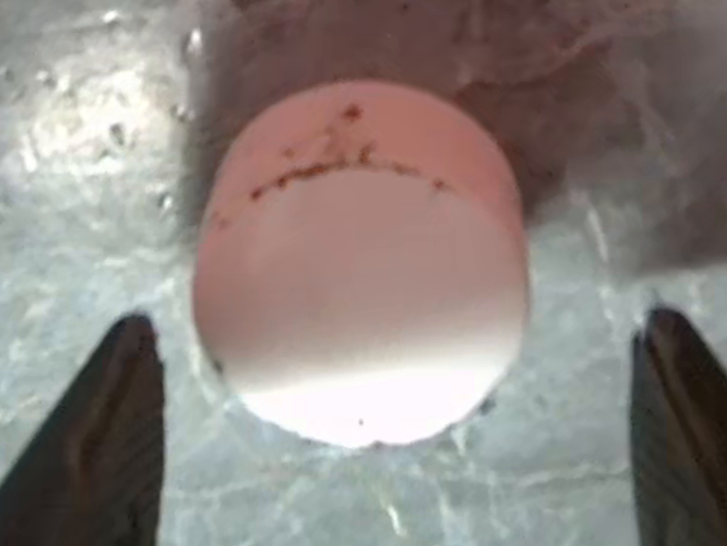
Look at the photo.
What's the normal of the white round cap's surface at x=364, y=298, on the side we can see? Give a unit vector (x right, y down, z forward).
x=0.00, y=0.60, z=-0.80
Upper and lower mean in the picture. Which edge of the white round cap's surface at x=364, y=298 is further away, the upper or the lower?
The lower edge
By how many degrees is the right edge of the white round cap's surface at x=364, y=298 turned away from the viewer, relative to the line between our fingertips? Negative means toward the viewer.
1
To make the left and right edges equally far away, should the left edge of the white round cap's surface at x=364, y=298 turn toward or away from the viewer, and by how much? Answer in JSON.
{"turn": "none", "degrees": 0}
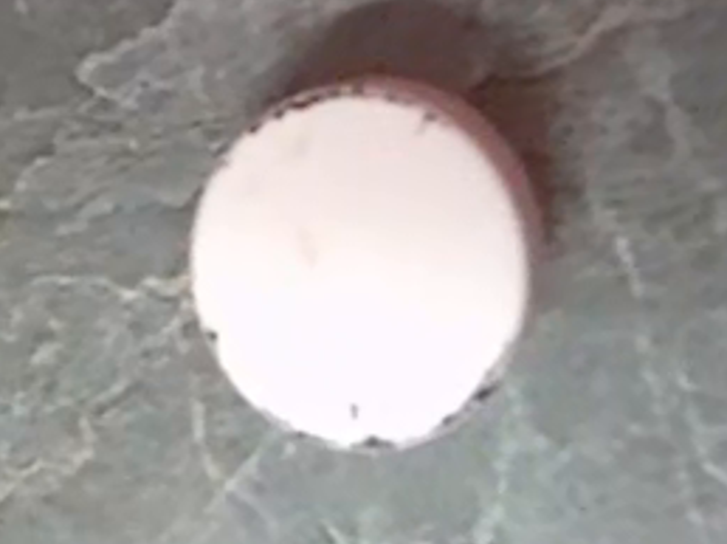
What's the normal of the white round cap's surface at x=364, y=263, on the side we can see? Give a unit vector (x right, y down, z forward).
x=-0.22, y=0.15, z=-0.96
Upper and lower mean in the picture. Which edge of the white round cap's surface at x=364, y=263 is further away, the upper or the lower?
The lower edge
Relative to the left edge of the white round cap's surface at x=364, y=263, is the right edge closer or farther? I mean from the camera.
Closer
